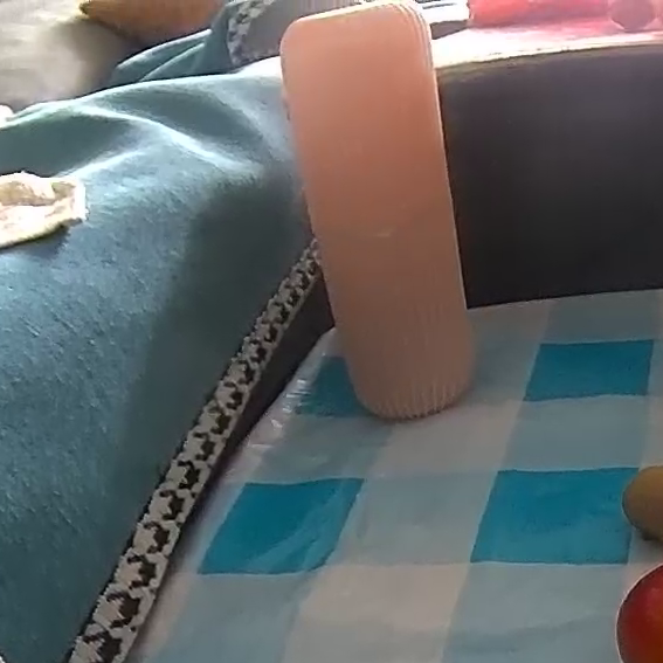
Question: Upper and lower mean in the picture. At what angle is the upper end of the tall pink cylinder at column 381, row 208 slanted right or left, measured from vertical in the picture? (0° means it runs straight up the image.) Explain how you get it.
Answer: Ends: upper column 352, row 3; lower column 418, row 417
Result: left by 9 deg

